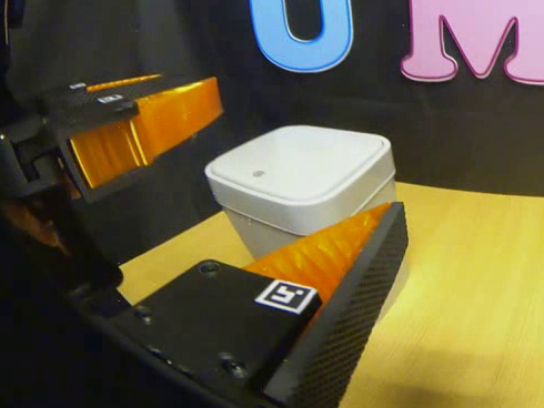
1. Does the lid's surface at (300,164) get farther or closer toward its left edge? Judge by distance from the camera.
farther
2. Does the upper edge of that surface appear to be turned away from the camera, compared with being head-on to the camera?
yes
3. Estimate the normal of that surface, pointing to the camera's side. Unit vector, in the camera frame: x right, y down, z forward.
(-0.24, -0.81, -0.54)
